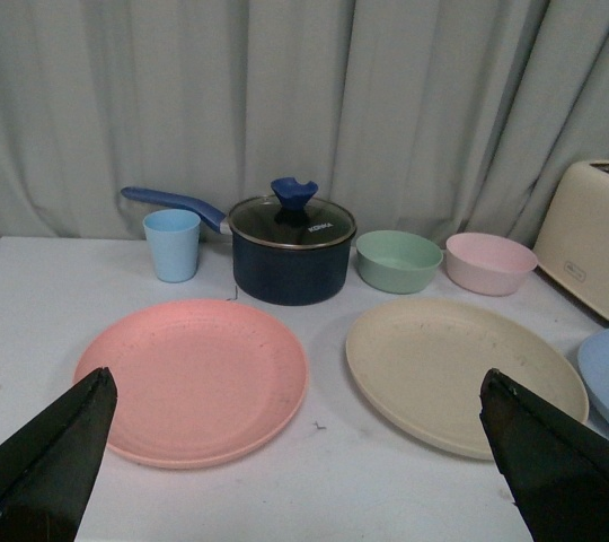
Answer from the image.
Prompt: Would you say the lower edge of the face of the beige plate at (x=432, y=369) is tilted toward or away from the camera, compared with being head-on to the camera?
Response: Toward the camera

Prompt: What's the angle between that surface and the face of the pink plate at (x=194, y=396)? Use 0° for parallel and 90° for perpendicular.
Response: 0 deg

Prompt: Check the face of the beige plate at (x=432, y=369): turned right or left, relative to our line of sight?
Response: Right

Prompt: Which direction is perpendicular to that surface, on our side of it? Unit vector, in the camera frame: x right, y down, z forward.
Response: x=0.08, y=-0.86, z=-0.50

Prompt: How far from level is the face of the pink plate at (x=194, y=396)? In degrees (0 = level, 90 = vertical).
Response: 1 deg

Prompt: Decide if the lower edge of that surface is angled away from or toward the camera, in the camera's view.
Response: Toward the camera

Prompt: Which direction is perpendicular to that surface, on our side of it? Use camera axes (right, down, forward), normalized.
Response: x=0.08, y=-0.86, z=-0.50

